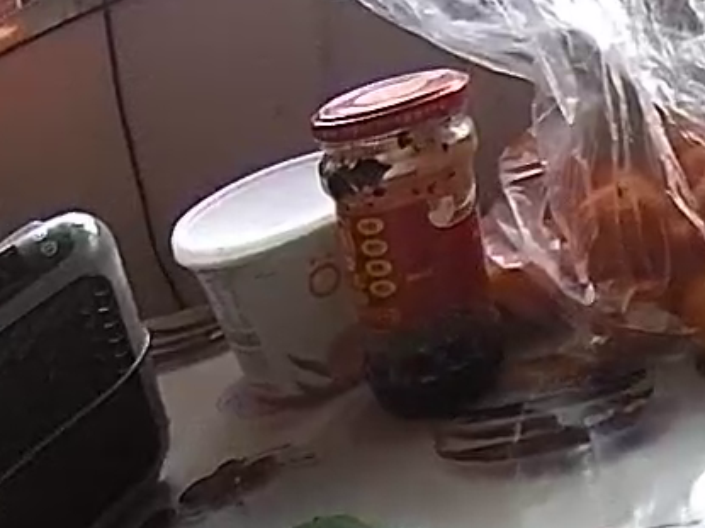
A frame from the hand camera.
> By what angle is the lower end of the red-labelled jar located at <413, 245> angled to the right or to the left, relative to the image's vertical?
10° right
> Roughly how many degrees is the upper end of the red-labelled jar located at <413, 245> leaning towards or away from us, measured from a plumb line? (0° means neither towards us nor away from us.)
1° away
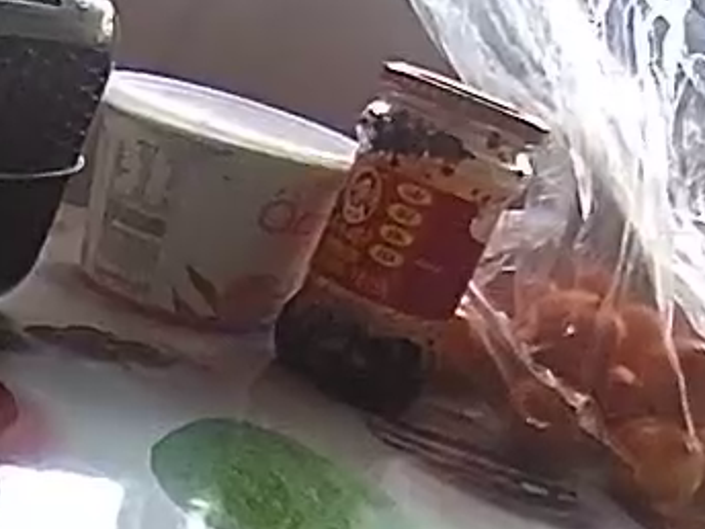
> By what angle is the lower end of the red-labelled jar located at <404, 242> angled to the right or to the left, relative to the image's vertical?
21° left
